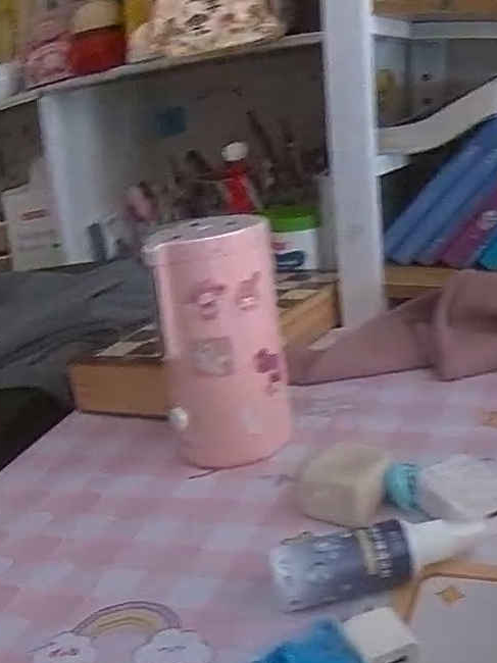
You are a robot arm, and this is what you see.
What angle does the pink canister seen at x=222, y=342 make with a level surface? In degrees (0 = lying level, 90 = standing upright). 89 degrees
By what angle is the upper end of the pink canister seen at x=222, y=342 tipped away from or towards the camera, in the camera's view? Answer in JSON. {"direction": "towards", "degrees": 18}
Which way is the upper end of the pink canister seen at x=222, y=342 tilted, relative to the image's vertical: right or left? left
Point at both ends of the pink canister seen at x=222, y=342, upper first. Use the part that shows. x=207, y=219 and x=242, y=466
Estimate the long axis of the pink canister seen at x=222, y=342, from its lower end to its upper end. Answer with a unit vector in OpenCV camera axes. [-0.14, -0.95, -0.30]
